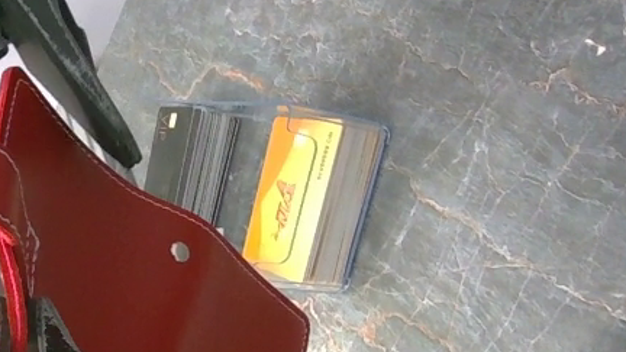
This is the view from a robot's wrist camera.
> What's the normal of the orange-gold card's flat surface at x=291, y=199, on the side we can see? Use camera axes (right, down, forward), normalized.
(-0.76, -0.15, -0.63)
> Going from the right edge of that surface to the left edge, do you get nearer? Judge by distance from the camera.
No.
